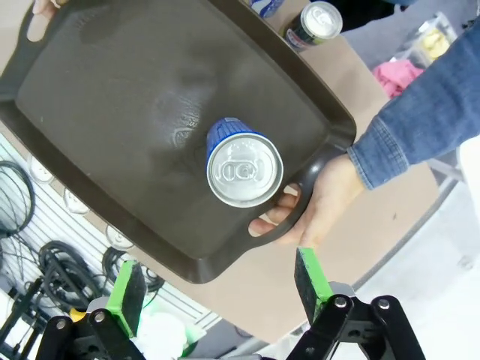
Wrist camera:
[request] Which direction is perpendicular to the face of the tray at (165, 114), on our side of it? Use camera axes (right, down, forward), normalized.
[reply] x=0.10, y=0.36, z=-0.93
